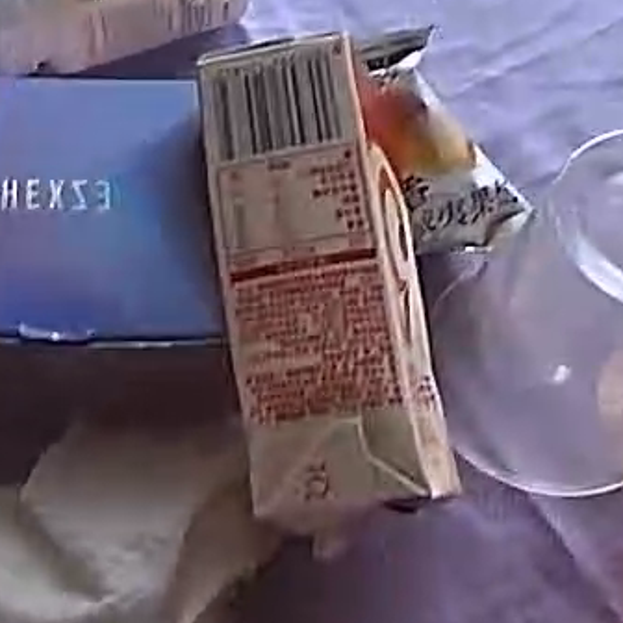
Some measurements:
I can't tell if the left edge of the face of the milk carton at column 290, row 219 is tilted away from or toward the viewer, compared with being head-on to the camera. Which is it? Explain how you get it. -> Normal (right, down, forward): (-0.25, -0.22, -0.94)
Result: Away.
